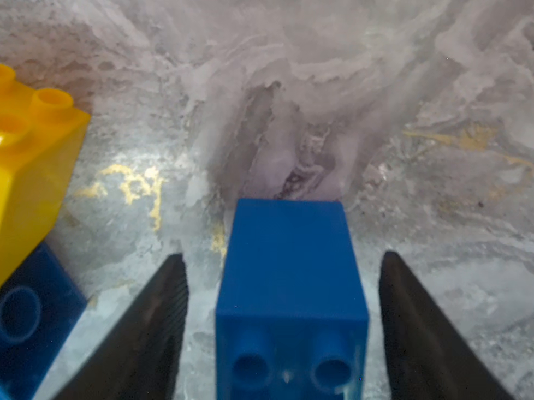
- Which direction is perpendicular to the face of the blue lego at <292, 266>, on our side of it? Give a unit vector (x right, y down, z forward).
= (0.03, -0.82, -0.57)
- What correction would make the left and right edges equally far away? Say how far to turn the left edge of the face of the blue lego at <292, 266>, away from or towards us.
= Turn it 5 deg away from us
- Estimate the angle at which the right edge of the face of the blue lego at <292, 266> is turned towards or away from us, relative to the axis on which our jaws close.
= 3 deg away from us
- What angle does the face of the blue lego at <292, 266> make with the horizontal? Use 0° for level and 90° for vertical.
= 88 deg
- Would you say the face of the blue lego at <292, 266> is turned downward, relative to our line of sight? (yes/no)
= No
